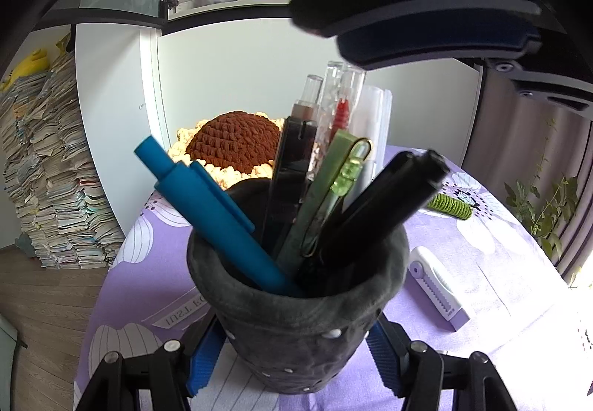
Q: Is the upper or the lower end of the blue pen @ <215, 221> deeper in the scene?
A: the lower end
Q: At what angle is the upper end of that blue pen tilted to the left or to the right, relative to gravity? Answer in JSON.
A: {"direction": "left", "degrees": 28}
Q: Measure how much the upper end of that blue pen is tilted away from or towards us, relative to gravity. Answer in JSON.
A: {"direction": "away", "degrees": 10}
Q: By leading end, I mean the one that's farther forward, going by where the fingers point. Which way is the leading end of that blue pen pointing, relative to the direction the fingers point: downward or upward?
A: down
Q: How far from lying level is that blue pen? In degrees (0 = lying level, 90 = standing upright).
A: 61°
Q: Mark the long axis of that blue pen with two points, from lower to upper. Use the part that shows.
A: <292, 298> and <144, 139>
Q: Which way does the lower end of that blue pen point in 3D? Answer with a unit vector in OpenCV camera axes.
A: x=0.47, y=0.72, z=0.51
